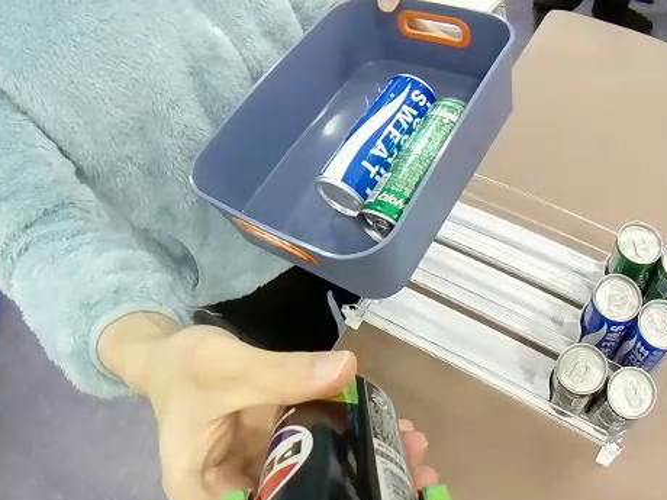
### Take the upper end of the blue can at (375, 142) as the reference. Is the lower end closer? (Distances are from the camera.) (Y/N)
Y

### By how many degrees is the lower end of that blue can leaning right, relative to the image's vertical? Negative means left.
-36

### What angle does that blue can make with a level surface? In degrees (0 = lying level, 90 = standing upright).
0°

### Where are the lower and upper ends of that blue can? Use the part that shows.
(330, 206) and (421, 80)

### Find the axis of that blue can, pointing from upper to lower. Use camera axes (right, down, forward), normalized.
[-0.53, 0.80, -0.29]

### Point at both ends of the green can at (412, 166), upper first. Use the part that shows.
(455, 97) and (368, 235)

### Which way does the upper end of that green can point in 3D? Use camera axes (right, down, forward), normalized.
[0.49, -0.78, 0.39]

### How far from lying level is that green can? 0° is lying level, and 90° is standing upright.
4°

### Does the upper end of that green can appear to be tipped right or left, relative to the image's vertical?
right

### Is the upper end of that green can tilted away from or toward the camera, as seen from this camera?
away from the camera

